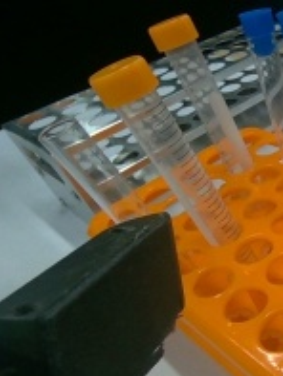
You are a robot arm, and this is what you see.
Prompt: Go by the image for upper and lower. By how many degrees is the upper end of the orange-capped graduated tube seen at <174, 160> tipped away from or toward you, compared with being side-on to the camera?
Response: 25 degrees toward me

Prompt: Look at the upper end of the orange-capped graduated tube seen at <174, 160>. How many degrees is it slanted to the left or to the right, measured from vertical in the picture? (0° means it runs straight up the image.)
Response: 33 degrees to the left

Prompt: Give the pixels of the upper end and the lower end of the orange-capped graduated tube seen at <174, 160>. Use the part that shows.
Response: <111, 63> and <229, 242>

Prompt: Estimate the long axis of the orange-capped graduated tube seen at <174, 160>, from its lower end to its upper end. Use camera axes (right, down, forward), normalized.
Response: (-0.51, -0.75, -0.41)

